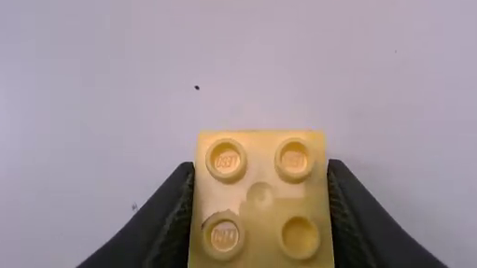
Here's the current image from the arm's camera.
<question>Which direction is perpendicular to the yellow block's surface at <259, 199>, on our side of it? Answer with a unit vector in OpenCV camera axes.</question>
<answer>x=-0.05, y=-0.32, z=-0.94</answer>
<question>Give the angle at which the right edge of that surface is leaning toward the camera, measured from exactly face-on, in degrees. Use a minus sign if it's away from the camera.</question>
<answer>0</answer>
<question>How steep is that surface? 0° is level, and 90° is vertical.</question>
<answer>4 degrees.</answer>
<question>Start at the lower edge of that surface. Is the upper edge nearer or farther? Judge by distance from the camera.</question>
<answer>Farther.</answer>
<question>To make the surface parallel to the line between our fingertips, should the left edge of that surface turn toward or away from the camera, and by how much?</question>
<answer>Turn it 1 degree away from the camera.</answer>
